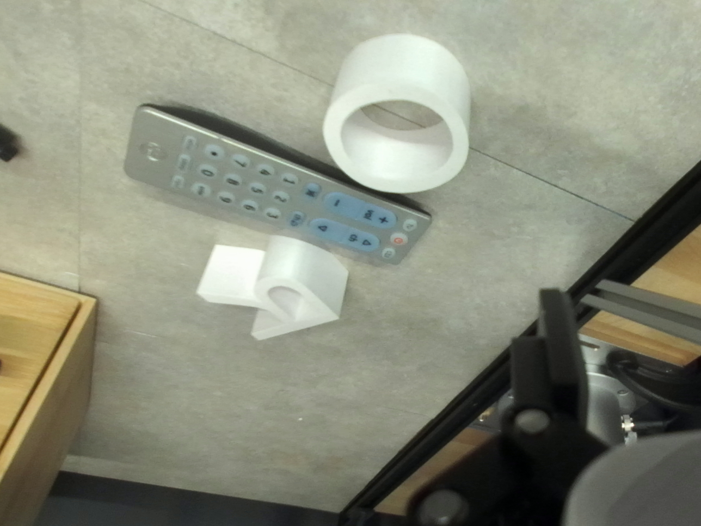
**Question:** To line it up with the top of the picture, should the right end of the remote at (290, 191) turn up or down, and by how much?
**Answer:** turn it up by 21°

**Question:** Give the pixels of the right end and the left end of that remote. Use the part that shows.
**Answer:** (422, 243) and (129, 129)

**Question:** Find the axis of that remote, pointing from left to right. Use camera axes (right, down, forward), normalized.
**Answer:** (0.92, 0.32, 0.24)

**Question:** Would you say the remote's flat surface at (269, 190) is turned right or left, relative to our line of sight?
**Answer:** left

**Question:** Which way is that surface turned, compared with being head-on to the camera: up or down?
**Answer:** down

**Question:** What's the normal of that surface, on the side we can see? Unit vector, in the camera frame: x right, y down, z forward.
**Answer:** (-0.08, 0.76, -0.65)

